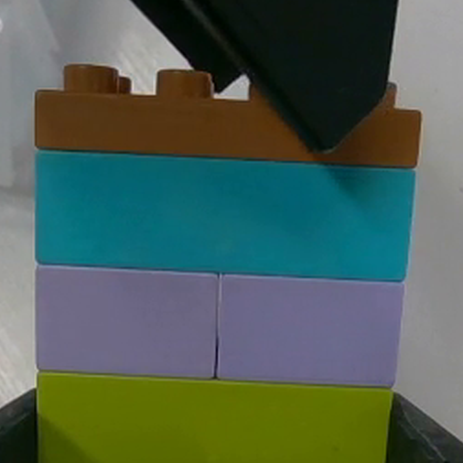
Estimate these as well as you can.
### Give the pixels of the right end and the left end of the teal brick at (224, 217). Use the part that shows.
(410, 232) and (36, 203)

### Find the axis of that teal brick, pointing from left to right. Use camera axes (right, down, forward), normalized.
(1.00, 0.08, -0.01)

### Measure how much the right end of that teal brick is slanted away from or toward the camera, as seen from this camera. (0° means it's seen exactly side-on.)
toward by 1°

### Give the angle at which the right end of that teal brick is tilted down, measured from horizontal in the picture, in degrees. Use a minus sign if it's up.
4

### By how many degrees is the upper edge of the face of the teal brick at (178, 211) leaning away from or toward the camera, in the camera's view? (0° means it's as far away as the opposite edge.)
toward by 3°

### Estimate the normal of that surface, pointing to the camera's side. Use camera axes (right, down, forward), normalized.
(0.00, 0.07, -1.00)

